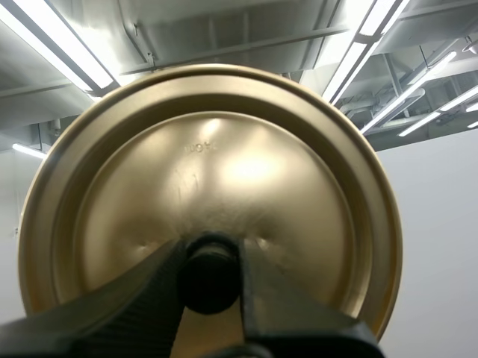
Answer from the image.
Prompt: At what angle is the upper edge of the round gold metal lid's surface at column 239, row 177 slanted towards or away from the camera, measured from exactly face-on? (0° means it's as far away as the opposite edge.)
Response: Away by 1°.

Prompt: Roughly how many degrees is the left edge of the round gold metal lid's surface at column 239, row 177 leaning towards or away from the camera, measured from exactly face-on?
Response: Towards by 1°.

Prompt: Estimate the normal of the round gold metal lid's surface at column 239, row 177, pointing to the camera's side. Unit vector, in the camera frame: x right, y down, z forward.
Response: [0.01, -0.02, -1.00]

